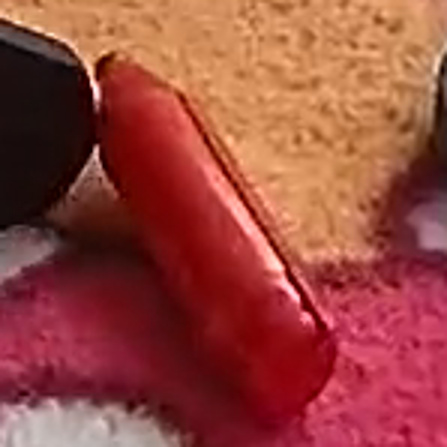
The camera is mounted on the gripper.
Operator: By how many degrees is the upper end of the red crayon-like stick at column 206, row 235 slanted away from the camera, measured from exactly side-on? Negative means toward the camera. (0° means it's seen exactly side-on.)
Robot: 31
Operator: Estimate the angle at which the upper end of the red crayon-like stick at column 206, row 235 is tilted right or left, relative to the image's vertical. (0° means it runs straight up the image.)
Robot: 29 deg left.
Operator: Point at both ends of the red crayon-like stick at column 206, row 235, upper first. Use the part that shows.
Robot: column 110, row 58 and column 305, row 409
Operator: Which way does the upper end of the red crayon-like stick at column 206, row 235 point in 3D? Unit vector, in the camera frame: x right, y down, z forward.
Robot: x=-0.42, y=-0.75, z=0.51
